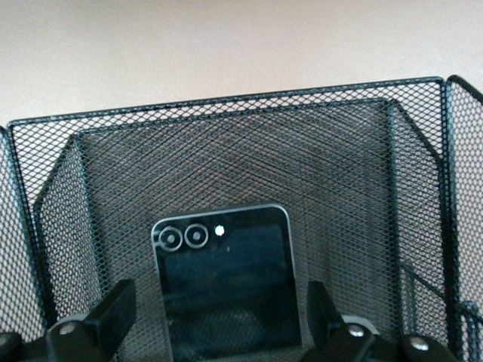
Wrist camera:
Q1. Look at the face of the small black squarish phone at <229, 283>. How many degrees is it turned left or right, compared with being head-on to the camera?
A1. 0 deg

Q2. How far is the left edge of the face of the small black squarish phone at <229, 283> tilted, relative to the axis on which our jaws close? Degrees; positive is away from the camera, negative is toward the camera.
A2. -2

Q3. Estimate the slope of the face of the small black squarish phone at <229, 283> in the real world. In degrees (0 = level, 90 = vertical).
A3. 1 deg

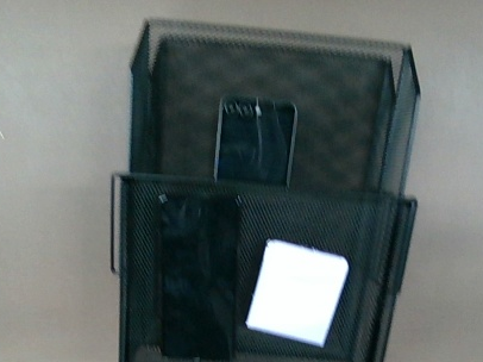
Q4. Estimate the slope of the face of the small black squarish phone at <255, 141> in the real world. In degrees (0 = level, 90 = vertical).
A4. 1 deg

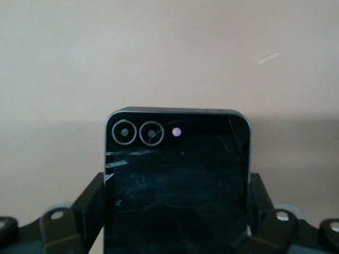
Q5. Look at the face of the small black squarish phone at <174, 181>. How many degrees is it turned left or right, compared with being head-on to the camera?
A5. 0 deg

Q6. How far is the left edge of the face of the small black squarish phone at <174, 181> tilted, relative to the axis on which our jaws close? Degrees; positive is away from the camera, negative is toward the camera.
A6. -5

